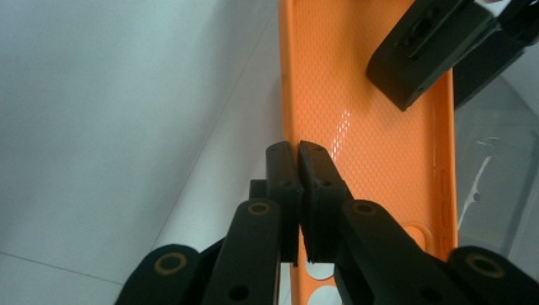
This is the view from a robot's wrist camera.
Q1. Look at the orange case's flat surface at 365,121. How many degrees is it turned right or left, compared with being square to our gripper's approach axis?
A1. 11 degrees right

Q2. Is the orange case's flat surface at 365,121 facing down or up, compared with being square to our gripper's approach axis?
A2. Up

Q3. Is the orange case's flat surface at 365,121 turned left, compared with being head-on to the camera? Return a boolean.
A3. False

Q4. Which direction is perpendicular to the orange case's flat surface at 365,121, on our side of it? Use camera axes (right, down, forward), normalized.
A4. x=0.19, y=0.05, z=-0.98

